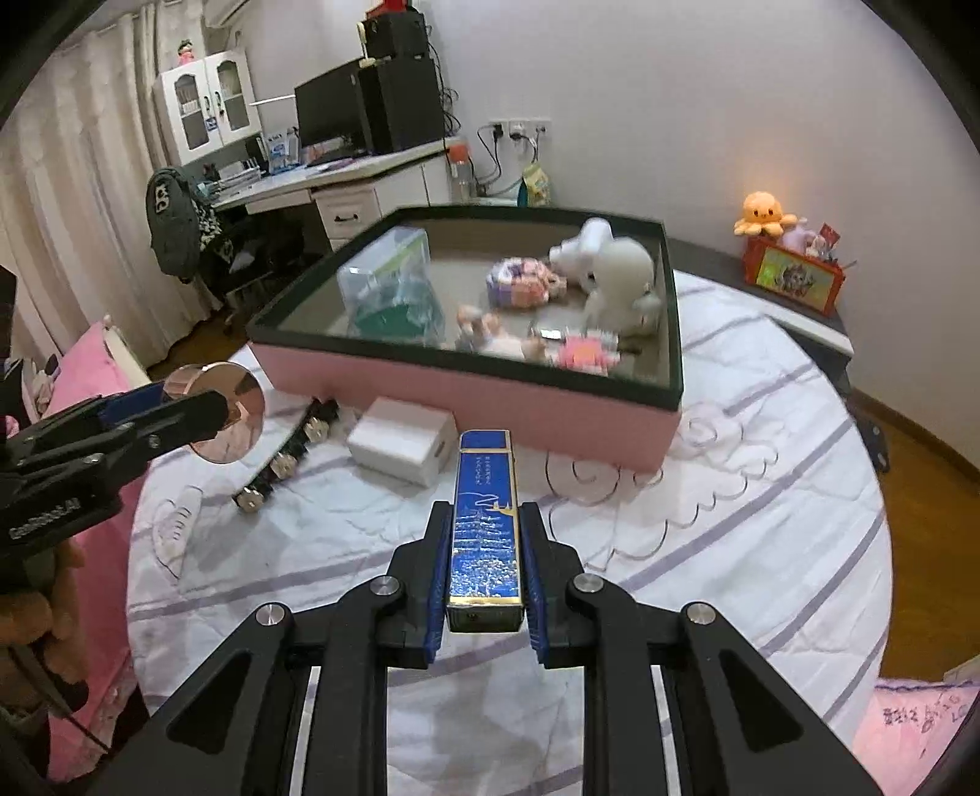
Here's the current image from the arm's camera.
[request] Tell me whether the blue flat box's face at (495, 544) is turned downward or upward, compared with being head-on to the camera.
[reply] Up
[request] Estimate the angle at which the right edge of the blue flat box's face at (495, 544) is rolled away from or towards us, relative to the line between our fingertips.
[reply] 0 degrees
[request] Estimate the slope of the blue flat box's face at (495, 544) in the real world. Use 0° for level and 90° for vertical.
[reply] 17 degrees
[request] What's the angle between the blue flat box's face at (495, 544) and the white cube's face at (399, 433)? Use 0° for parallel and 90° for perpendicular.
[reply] 18 degrees
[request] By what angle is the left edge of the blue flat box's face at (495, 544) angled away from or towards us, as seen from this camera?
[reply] Towards by 2 degrees
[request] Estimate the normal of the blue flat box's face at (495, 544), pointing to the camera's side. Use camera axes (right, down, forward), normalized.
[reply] (0.01, -0.87, -0.50)
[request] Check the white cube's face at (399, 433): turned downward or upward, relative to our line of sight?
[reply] Up
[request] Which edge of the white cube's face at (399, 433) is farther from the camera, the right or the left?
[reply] Left
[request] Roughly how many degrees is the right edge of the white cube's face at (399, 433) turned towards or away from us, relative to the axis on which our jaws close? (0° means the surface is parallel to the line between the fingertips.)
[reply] Towards by 6 degrees
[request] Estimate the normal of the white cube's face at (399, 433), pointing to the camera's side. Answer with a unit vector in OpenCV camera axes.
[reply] (-0.08, -0.67, -0.73)
